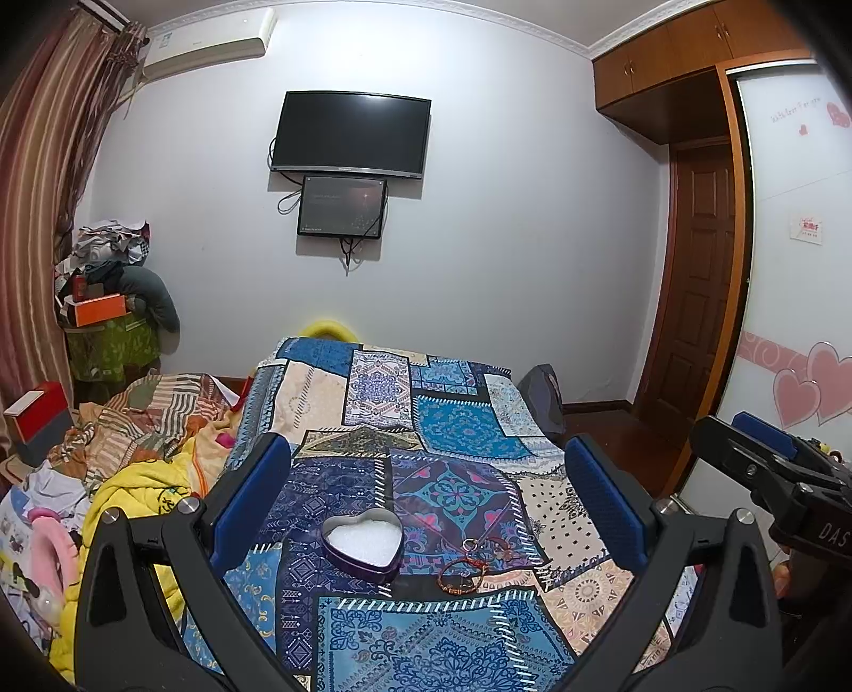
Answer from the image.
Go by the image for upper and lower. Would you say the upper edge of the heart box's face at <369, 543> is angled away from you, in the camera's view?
Yep.
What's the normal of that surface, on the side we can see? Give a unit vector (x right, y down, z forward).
(0.08, -0.97, -0.25)
